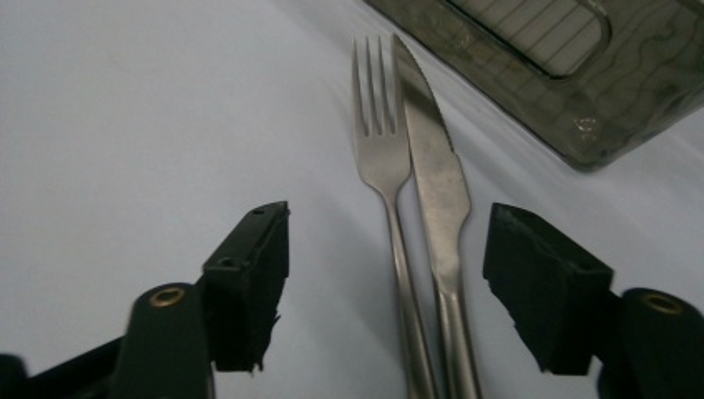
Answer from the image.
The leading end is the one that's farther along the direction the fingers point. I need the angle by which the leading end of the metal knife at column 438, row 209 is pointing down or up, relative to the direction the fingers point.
Up by 51 deg.

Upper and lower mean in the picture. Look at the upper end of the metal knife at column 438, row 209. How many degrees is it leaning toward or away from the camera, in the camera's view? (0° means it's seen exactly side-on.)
Away from the camera by 23 deg.

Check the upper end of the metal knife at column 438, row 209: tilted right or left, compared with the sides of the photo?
Left.

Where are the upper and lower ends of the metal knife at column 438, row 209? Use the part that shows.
column 410, row 31 and column 466, row 398

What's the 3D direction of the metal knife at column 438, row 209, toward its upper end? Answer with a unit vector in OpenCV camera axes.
[-0.06, -0.93, 0.36]

